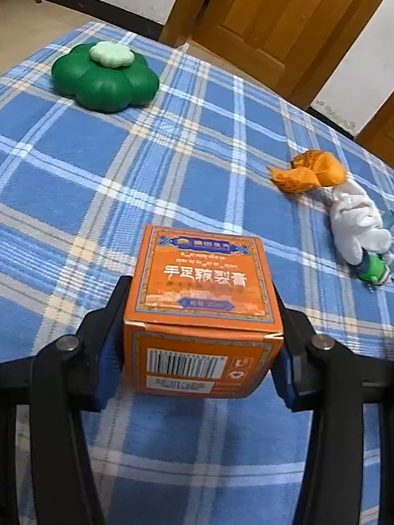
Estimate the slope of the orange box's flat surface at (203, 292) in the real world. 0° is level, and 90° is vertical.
24°

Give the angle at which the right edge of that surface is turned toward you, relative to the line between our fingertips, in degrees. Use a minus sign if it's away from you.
-6

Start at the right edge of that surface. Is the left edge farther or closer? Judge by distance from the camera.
closer

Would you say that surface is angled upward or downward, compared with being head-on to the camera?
up

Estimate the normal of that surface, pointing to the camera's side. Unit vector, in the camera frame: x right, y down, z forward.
x=0.12, y=-0.75, z=-0.65

